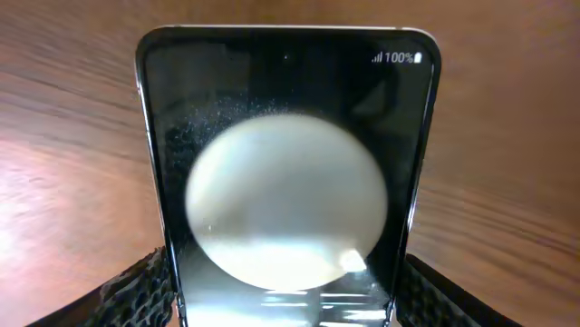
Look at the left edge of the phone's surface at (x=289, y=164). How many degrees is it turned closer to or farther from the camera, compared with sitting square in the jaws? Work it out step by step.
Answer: Normal (right, down, forward): [0.00, 0.36, -0.93]
Line between the fingertips: [1.00, 0.01, 0.00]
Result: 0°
